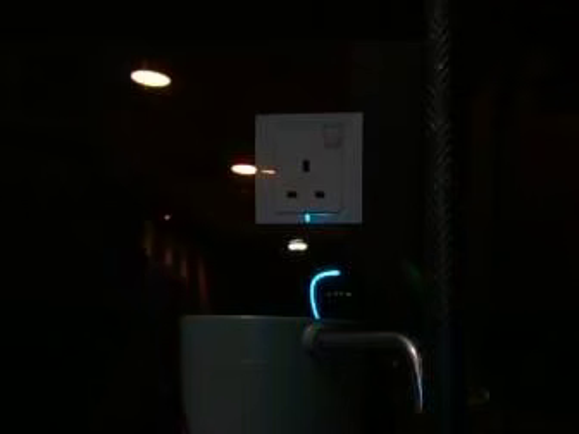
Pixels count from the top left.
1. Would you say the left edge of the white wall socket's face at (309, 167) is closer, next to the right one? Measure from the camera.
No
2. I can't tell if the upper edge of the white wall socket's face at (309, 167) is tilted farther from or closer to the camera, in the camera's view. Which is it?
Farther
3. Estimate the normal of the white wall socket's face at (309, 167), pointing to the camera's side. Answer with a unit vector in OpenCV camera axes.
(-0.23, -0.17, -0.96)
